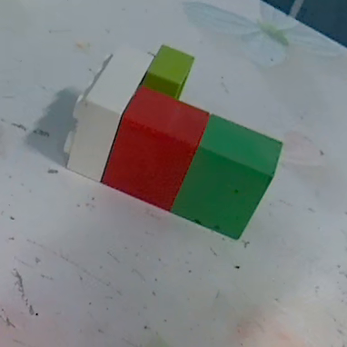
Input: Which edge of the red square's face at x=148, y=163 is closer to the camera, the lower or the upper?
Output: upper
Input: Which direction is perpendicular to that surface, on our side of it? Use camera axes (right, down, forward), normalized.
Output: x=-0.18, y=0.42, z=-0.89
